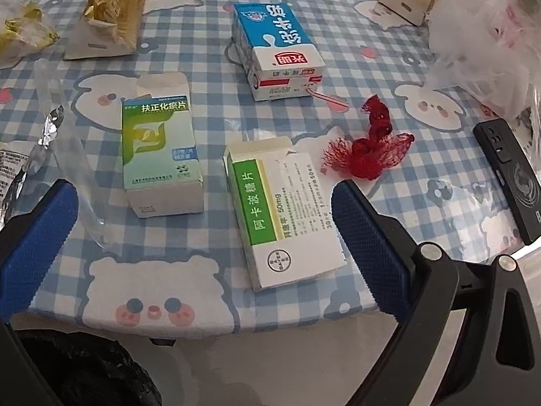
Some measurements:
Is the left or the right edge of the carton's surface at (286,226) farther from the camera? Right
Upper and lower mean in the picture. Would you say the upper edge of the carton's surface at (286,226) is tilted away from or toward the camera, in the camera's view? Away
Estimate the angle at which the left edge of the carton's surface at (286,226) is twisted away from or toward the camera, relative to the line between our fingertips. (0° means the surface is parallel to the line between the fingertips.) 2 degrees toward
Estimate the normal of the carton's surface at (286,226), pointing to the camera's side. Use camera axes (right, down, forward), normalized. [0.21, -0.37, -0.90]
